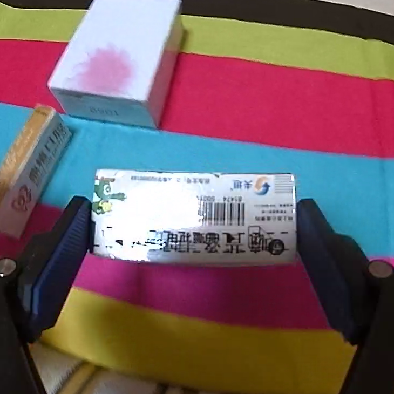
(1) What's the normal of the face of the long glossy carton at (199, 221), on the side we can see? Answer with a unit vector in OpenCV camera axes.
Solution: x=-0.05, y=-0.14, z=-0.99
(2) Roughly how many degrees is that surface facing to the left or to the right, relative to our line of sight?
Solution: 2 degrees left
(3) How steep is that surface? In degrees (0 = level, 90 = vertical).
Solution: 10 degrees
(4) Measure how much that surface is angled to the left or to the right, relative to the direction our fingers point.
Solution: 5 degrees left
